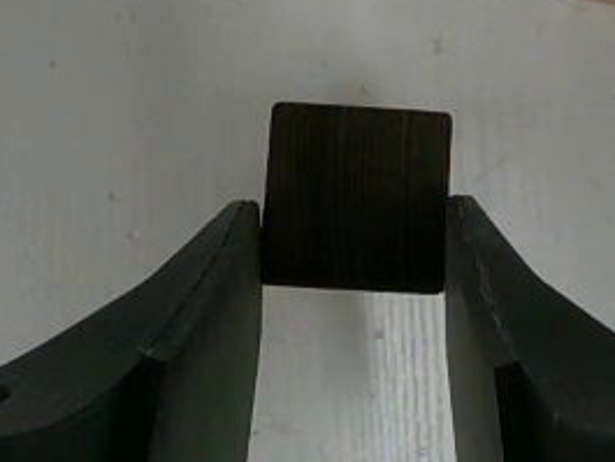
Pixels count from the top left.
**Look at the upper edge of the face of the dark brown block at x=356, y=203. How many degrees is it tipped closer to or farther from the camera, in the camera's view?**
Farther by 2 deg

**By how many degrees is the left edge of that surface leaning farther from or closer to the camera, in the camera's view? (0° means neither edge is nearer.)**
Closer by 5 deg

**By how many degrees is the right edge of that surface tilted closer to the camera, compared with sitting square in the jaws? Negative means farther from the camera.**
-7

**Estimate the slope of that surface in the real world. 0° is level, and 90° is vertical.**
5 deg

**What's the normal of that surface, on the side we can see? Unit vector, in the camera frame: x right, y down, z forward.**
x=0.03, y=-0.01, z=-1.00

